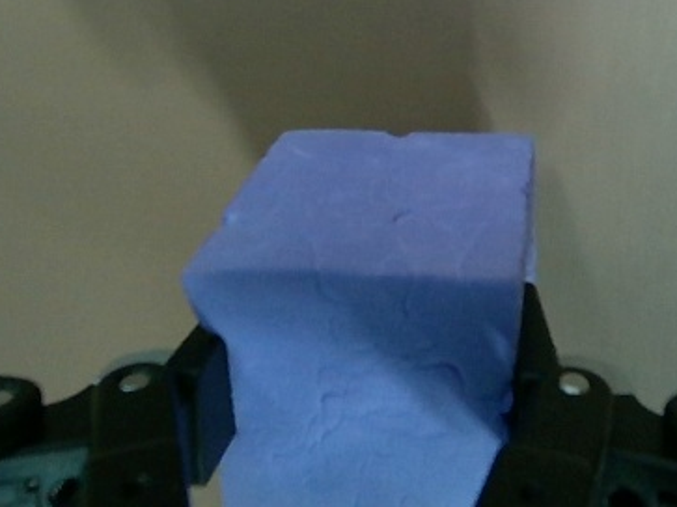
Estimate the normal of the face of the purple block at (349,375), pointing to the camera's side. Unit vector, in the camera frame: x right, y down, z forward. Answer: x=-0.22, y=0.50, z=-0.84
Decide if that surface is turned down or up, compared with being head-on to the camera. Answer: down
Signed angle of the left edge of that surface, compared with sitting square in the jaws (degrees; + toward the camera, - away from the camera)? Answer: -7
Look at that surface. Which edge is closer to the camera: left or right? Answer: right
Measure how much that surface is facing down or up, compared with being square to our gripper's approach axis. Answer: down by 11 degrees
